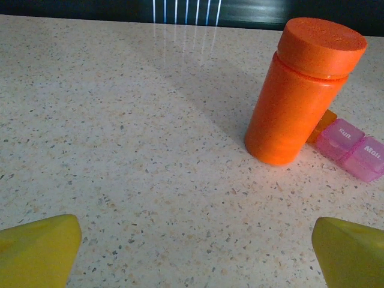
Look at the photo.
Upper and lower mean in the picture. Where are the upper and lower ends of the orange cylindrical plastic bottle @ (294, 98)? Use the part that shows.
(332, 22) and (263, 162)
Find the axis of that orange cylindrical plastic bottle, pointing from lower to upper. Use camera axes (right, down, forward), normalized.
(0.09, -0.68, -0.73)
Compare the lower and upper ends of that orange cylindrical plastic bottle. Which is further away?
lower
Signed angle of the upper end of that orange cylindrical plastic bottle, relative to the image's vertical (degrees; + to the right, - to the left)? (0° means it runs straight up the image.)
26
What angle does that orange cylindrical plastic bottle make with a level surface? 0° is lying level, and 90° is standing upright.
88°
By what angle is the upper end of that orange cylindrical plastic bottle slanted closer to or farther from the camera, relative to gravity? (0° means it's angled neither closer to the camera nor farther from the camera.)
2° farther
